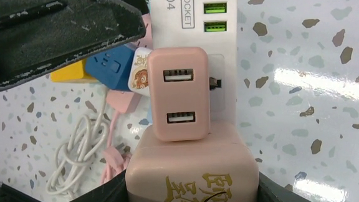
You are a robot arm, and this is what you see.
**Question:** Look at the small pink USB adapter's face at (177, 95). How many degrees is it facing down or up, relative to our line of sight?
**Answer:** down by 6°

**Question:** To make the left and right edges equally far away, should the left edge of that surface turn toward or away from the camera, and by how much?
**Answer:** 0°

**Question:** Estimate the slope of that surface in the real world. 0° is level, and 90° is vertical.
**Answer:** 26°

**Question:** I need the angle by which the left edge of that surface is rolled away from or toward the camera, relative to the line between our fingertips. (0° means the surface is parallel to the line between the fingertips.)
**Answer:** toward the camera by 4°

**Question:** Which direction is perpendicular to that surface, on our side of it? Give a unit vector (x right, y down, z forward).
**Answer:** x=0.01, y=0.13, z=-0.99

